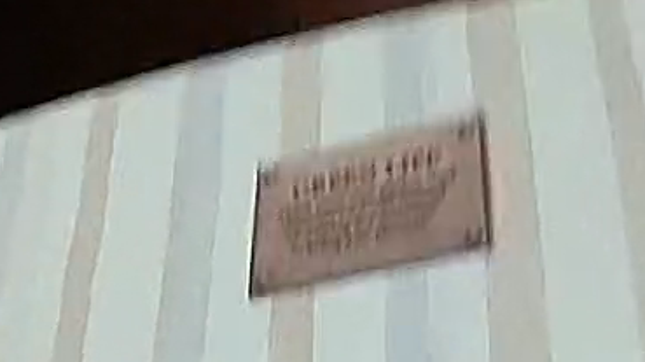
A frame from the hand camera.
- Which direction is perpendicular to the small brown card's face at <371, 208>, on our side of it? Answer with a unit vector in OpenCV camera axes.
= x=-0.41, y=-0.56, z=-0.72
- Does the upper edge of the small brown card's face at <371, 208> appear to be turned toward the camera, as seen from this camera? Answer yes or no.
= No
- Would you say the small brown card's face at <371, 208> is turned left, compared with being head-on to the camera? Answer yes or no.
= Yes
